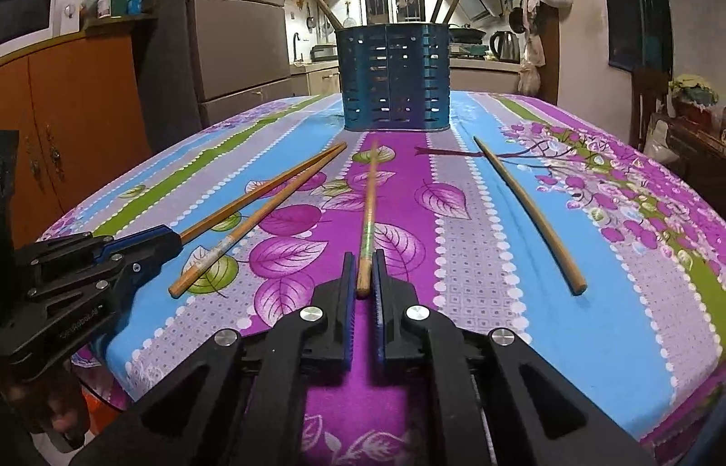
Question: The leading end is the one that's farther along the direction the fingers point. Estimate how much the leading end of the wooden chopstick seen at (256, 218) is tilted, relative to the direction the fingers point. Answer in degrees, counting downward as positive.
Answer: -13

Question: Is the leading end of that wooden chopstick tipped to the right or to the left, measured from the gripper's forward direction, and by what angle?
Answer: right by 21 degrees

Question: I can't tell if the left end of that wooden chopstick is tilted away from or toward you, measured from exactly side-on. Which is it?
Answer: toward

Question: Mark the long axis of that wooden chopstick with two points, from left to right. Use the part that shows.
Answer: (171, 295) and (346, 143)

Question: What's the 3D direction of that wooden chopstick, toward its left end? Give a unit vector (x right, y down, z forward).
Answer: x=-0.34, y=0.57, z=-0.75

